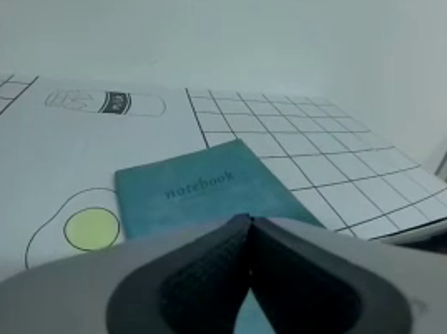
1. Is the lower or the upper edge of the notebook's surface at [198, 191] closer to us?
Lower.
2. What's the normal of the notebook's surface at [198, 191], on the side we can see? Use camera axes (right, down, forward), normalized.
(0.02, -0.74, -0.67)
